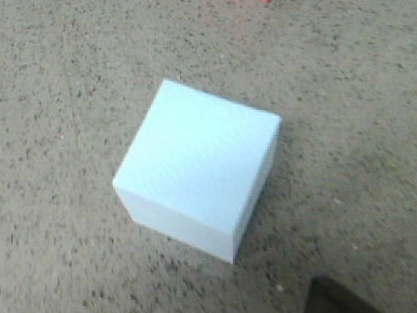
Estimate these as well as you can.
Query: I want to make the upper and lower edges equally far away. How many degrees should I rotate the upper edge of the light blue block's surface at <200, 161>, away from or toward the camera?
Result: Turn it 23° toward the camera
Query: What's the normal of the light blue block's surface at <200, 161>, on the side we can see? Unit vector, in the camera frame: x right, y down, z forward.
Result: x=-0.02, y=-0.40, z=-0.92
